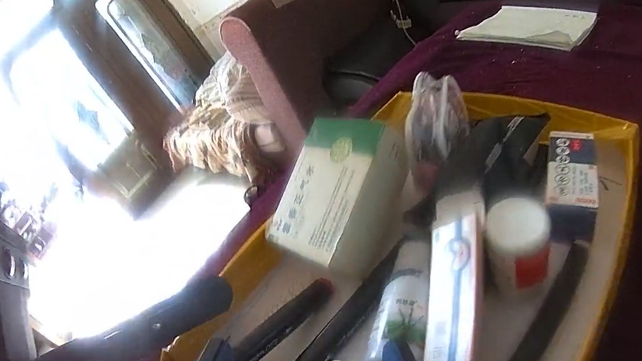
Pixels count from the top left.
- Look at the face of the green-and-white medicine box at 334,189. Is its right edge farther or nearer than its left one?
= Nearer.
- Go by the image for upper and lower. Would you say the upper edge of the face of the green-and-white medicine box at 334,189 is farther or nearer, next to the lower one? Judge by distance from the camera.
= Farther.
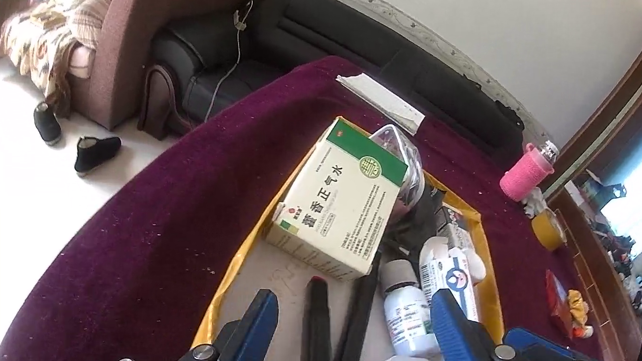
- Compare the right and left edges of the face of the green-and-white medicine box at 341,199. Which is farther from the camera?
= The right edge.
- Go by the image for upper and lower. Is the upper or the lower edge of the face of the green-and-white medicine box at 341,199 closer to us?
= The lower edge.
